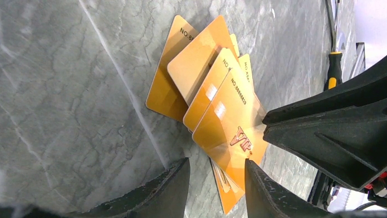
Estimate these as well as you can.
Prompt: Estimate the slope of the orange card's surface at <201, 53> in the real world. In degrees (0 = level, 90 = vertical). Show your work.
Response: Normal (right, down, forward): x=0.65, y=0.05, z=-0.76
Up: x=0.70, y=0.09, z=-0.71
Result: 5°

